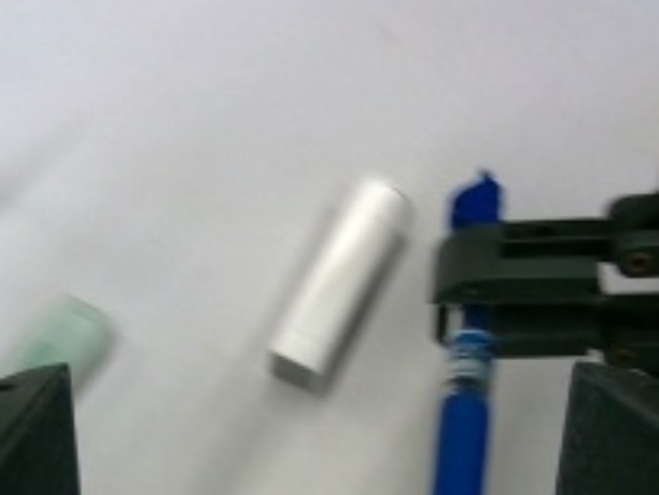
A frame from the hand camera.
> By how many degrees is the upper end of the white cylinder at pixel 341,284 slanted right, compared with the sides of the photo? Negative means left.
30
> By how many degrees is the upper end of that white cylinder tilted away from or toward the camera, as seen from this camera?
Away by 34 degrees.
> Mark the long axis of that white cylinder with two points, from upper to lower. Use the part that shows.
398,184 and 285,380
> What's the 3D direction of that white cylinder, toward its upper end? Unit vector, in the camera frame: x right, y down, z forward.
(0.43, -0.70, 0.58)
